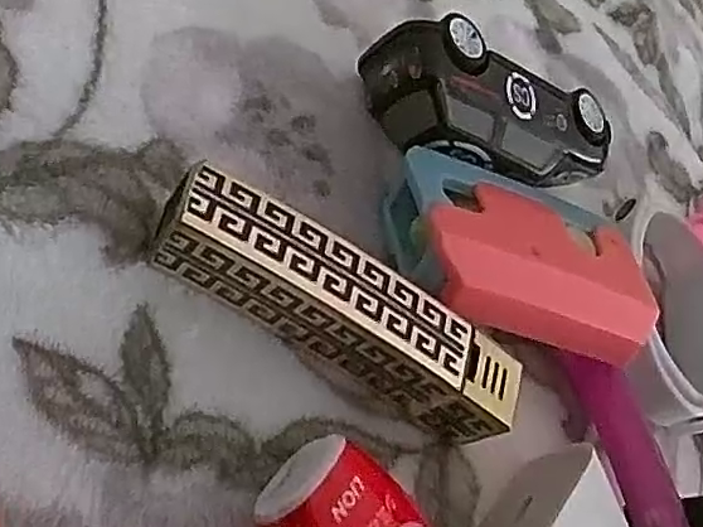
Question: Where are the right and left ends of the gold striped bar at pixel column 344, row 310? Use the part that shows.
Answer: column 510, row 428 and column 167, row 206

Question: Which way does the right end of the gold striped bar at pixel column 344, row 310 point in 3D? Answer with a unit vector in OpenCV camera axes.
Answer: [0.81, 0.48, 0.33]

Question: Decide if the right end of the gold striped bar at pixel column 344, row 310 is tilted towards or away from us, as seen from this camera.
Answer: away from us

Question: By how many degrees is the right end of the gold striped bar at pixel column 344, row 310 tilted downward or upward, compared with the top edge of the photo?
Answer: 33 degrees downward

